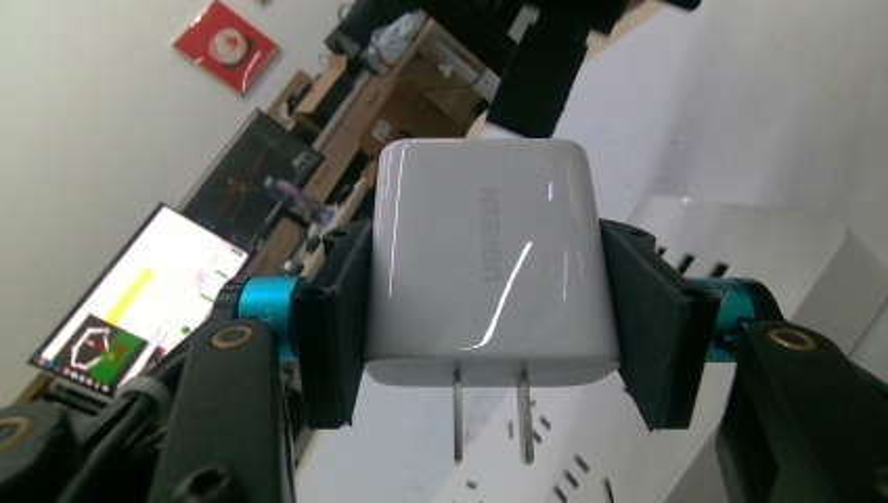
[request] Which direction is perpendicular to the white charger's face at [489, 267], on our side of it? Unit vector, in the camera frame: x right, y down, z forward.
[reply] (-0.02, -0.39, -0.92)
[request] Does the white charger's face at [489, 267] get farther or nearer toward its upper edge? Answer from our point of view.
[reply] farther
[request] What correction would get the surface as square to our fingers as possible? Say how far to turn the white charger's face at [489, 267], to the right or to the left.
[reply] turn it 2° right
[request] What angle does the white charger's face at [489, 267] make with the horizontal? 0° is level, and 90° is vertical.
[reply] 57°
